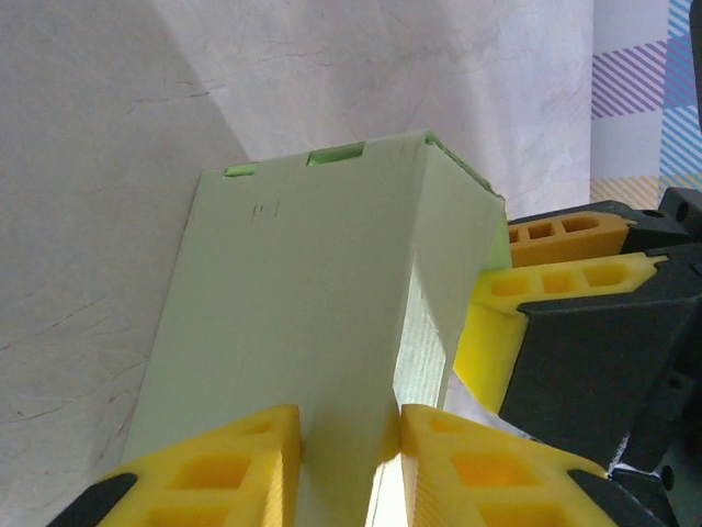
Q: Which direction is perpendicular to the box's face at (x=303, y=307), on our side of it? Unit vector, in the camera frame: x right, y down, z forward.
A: (-0.63, -0.21, -0.74)
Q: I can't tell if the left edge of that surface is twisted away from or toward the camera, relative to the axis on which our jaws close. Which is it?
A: Away from the camera
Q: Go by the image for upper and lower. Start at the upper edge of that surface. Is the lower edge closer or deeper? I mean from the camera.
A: Closer
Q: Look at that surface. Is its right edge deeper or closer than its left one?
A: Closer
